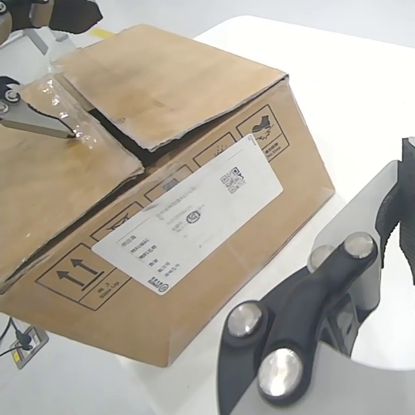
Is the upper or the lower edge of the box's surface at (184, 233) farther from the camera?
lower
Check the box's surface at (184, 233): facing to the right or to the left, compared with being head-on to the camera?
right
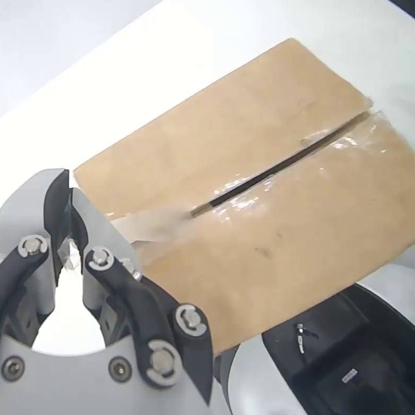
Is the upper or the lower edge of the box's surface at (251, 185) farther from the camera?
upper
